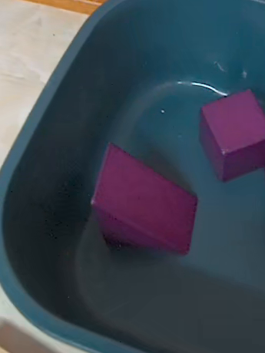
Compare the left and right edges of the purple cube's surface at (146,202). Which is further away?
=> Right.
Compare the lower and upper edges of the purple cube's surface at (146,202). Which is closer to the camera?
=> Lower.
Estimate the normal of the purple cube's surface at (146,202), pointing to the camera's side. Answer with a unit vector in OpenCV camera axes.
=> [0.61, -0.22, -0.76]
